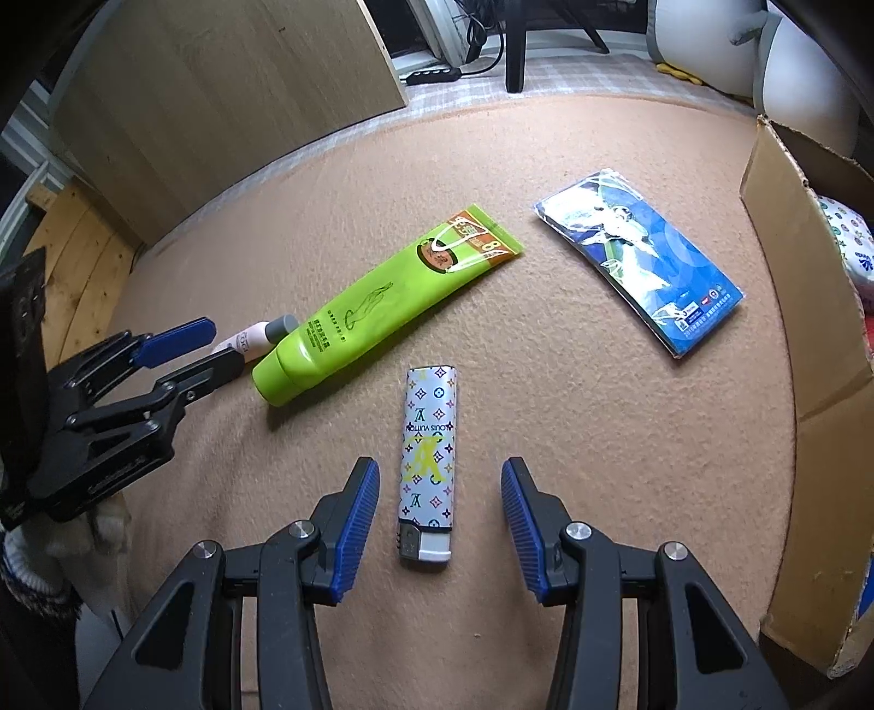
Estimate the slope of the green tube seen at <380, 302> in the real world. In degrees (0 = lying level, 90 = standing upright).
6 deg
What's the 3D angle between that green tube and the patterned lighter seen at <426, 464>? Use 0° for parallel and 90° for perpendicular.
51 deg
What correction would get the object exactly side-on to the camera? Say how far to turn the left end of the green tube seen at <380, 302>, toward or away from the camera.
turn it 3 deg away from the camera
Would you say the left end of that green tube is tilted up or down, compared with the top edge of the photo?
down
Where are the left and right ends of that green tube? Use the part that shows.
<261, 395> and <506, 221>
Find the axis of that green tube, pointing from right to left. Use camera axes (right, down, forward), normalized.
[-0.81, 0.58, -0.09]
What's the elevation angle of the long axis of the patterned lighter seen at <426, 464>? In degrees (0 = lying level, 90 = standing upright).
0 deg
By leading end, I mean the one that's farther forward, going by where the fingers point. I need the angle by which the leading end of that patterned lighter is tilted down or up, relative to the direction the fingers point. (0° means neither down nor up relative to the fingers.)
57 deg up
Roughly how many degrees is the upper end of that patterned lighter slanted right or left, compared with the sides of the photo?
4 deg right
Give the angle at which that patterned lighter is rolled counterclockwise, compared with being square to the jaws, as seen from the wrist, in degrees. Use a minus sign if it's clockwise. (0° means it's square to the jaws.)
-4
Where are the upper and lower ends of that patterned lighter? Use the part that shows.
<433, 364> and <419, 563>
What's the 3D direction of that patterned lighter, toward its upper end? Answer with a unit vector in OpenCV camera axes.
[0.07, -0.93, 0.37]
